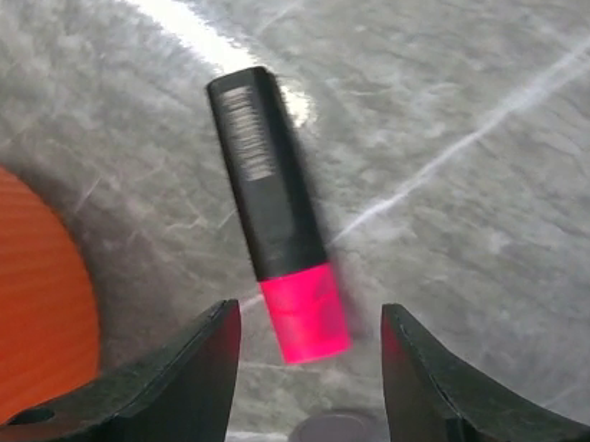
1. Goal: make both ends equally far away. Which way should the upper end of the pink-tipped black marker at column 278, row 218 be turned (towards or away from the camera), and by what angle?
turn it 3° towards the camera
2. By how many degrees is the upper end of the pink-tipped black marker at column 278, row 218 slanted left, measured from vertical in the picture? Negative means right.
18
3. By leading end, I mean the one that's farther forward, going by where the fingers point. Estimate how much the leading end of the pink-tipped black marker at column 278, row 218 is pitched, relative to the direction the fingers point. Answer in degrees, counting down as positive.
-42
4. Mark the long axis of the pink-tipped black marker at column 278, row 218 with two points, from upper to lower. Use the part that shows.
column 231, row 72 and column 324, row 359
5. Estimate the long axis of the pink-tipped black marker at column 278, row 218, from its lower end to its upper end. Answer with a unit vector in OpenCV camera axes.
(-0.31, -0.95, 0.03)
